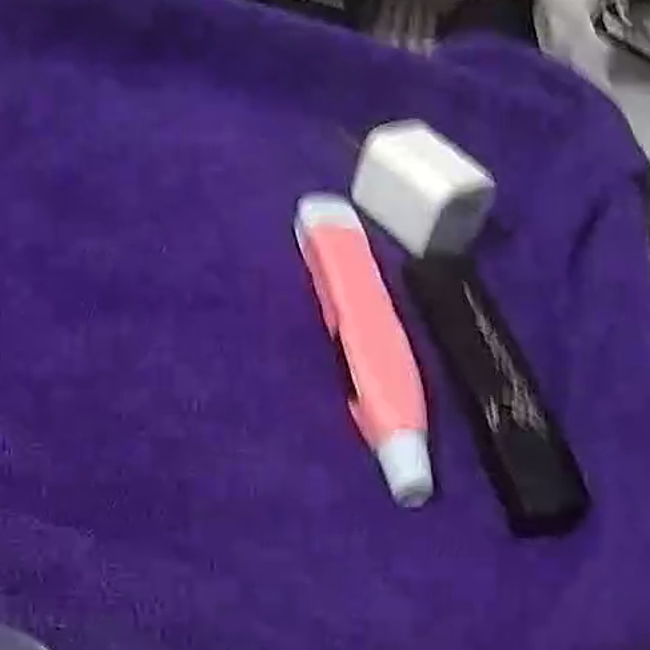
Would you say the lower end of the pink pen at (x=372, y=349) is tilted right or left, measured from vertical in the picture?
right
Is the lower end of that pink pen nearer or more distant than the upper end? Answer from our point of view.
nearer
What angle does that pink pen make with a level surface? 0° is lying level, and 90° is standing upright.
0°
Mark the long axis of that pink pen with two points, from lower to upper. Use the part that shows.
(x=417, y=506) and (x=317, y=194)
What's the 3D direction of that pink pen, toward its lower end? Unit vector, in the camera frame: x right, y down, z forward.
[0.21, 0.73, -0.65]
